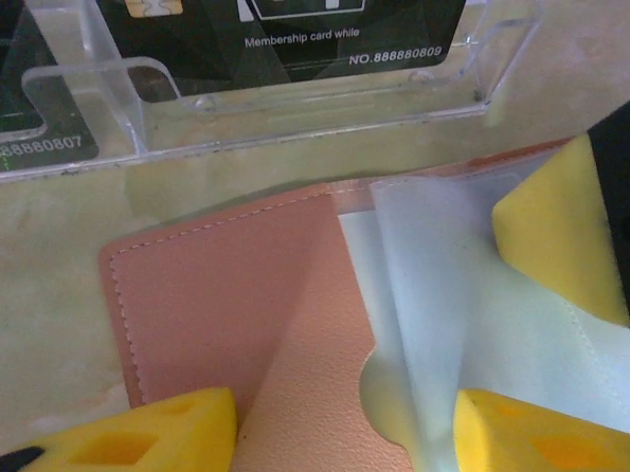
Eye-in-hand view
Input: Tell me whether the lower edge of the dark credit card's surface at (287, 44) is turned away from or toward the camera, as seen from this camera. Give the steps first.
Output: Normal (right, down, forward): x=0.22, y=0.87, z=-0.44
Result: away
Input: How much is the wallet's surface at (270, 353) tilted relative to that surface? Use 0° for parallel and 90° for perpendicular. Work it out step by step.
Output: Normal (right, down, forward): x=0.04, y=-0.27, z=-0.96
Other normal: x=0.22, y=0.87, z=-0.44
Result: 79°
